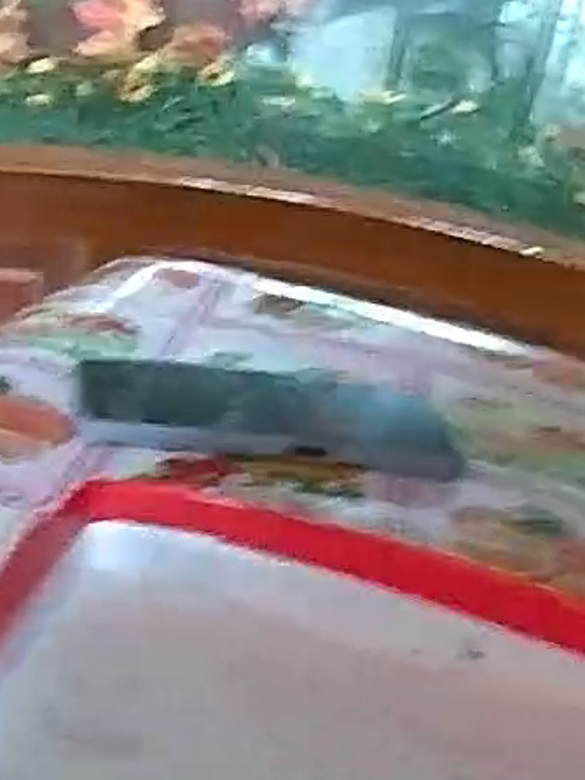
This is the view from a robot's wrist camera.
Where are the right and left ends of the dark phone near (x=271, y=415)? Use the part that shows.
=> (x=469, y=446) and (x=70, y=396)
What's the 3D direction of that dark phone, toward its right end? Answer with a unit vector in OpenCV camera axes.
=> [0.96, 0.14, 0.23]
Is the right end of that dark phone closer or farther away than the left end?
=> Farther away.
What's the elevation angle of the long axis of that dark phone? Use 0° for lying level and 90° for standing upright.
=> 1 degree.
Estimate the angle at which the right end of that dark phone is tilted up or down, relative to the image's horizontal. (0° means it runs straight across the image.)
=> Down by 7 degrees.
